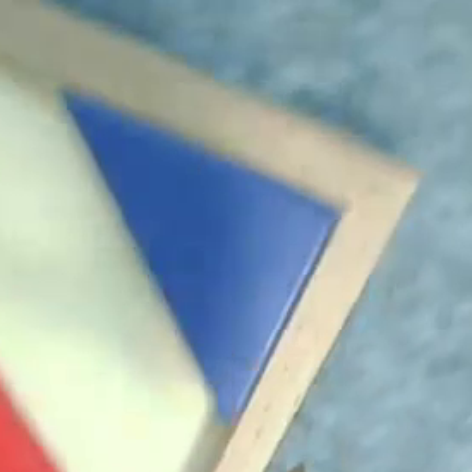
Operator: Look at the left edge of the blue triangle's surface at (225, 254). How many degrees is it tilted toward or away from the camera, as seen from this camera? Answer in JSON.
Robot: {"direction": "away", "degrees": 2}
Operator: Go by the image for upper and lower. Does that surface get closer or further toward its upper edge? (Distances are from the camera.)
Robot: Closer.
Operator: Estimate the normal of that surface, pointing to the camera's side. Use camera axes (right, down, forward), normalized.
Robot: (-0.01, 0.29, -0.96)
